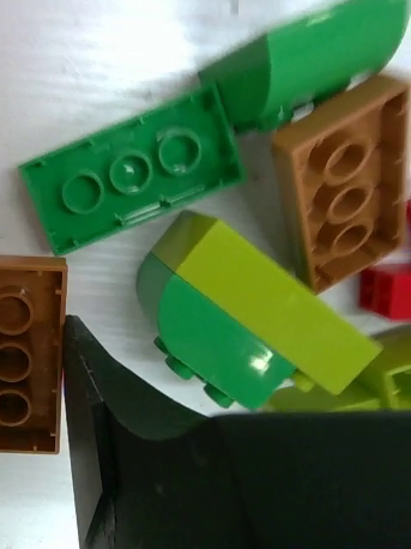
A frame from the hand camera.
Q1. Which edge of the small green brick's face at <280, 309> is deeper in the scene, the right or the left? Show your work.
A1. Normal (right, down, forward): x=0.30, y=0.24, z=-0.92
Result: right

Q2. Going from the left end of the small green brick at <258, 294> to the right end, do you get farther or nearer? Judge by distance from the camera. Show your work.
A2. Ends: right <357, 377>; left <173, 222>
Axis, left to right (right, down, forward): x=0.70, y=0.61, z=0.37
Result: farther

